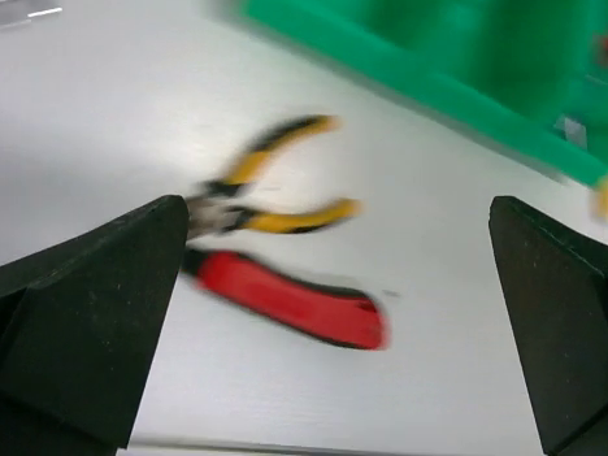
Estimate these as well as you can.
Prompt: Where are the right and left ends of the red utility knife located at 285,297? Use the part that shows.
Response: 387,335 and 182,258

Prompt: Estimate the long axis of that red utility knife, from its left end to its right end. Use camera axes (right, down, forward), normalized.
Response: (0.84, 0.38, 0.39)

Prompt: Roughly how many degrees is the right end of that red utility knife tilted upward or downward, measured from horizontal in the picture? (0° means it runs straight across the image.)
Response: Downward by 20 deg

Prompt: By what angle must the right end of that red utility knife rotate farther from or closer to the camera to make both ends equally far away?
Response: Turn it closer to the camera by 25 deg

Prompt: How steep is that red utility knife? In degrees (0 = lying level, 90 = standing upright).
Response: 3 deg

